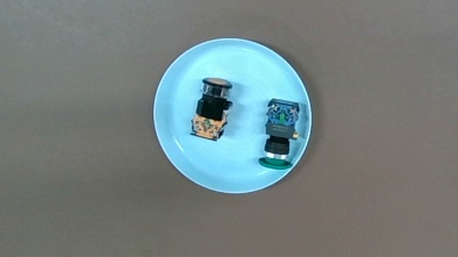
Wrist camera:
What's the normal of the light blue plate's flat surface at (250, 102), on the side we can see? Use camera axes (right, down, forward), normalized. (-0.22, 0.21, -0.95)
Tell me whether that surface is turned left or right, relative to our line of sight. Left.
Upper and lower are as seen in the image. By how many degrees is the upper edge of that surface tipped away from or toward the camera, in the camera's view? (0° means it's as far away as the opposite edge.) Toward by 9°.
